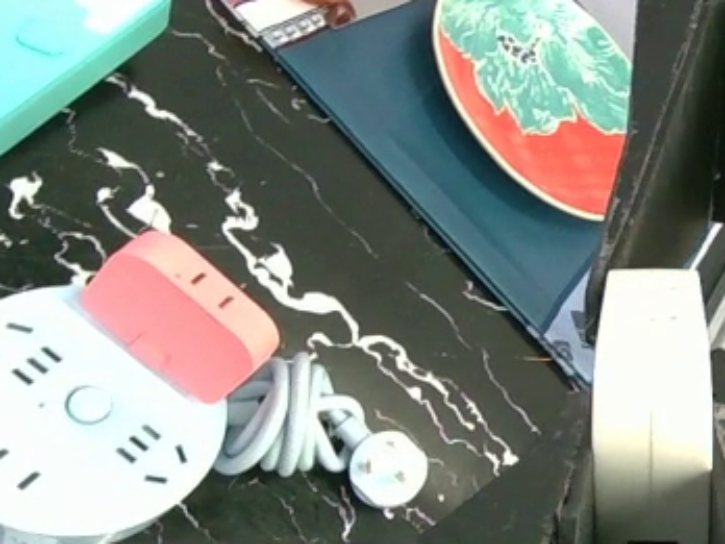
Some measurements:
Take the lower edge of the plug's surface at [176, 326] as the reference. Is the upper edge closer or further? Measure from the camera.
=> closer
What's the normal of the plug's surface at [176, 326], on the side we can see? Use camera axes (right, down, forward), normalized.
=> (-0.49, 0.54, -0.69)
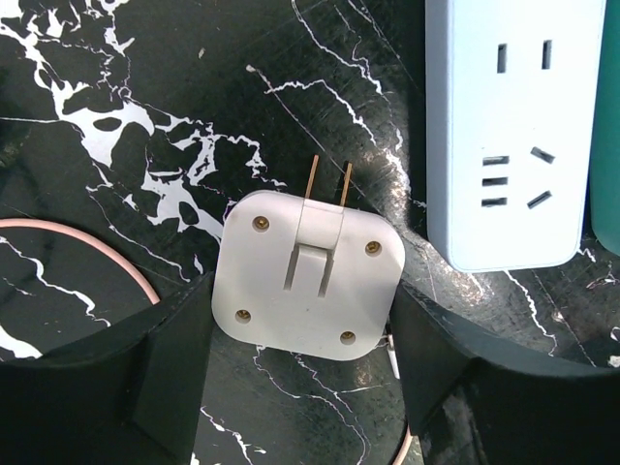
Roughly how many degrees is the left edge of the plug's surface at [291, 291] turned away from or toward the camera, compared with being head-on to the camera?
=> away from the camera by 3 degrees
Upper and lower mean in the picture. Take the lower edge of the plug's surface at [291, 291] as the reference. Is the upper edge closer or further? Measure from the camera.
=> closer
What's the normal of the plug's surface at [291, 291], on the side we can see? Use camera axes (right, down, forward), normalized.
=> (0.00, 0.28, -0.96)
